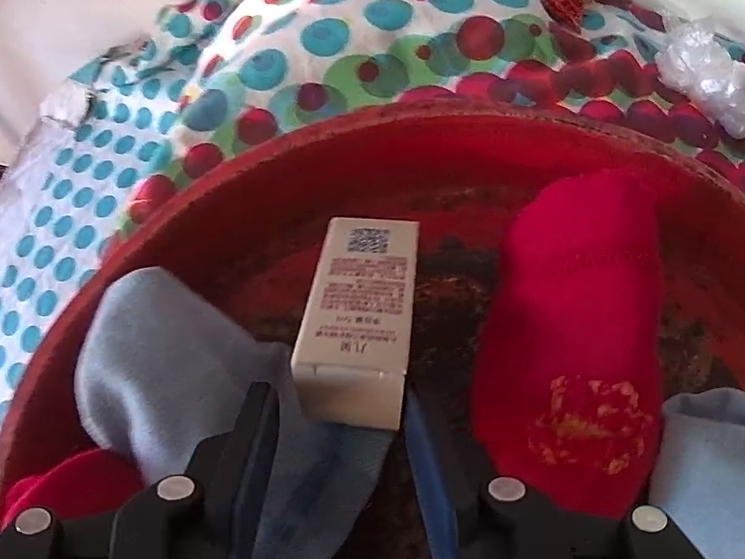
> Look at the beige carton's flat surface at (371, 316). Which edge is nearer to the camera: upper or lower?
lower
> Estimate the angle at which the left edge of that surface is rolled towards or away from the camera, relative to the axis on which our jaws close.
3° away
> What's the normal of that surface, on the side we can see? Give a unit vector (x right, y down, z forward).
[0.01, -0.70, -0.71]
